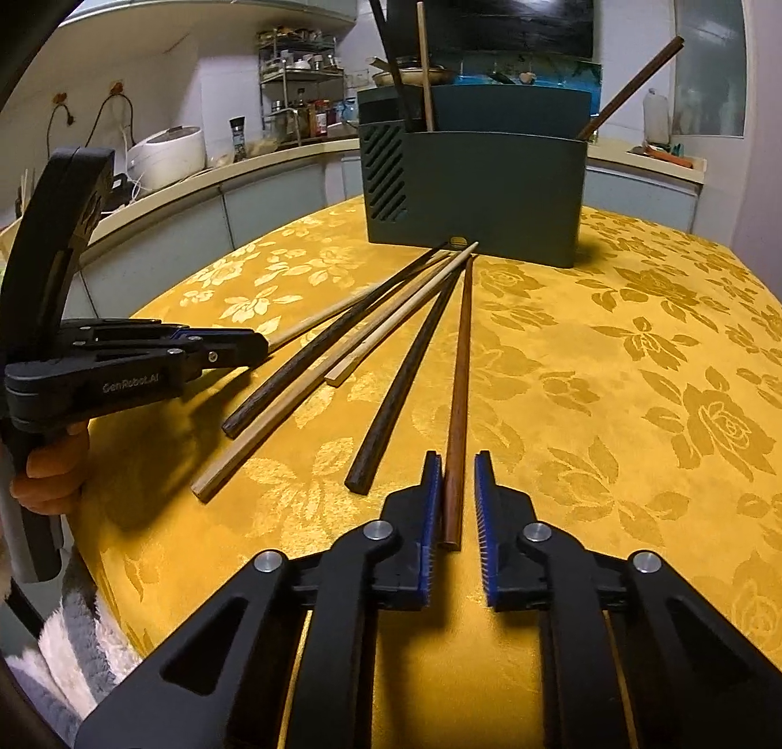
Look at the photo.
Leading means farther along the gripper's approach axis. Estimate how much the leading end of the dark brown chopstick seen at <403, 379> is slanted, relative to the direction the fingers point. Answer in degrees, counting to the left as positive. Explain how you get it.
Ends: upper <458, 267>; lower <353, 492>
Axis, lower to upper (right, down, forward): [0.32, -0.62, 0.72]
Fingers: [0.18, -0.25, 0.95]
Result: -11
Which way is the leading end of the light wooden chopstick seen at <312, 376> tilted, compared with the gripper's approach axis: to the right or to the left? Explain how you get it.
Ends: right <440, 266>; left <197, 497>
Axis, left to right (right, down, forward): [0.52, -0.58, 0.63]
Fingers: [0.18, -0.25, 0.95]
Result: to the right
